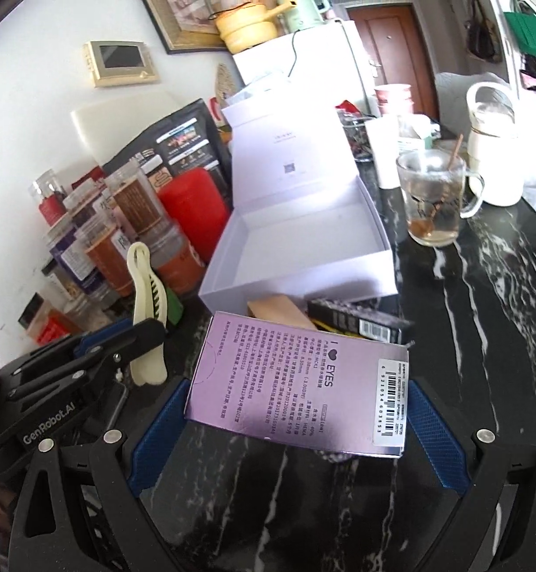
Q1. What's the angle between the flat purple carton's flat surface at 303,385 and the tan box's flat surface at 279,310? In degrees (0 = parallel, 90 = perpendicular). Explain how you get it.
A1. Normal (right, down, forward): [-0.10, -0.52, -0.85]
Other normal: [-0.03, -0.86, -0.51]
Result: 28°.

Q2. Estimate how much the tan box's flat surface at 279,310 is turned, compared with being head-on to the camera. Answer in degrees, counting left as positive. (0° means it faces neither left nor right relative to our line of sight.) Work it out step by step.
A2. Normal (right, down, forward): [-0.03, -0.86, -0.51]
Result: 1

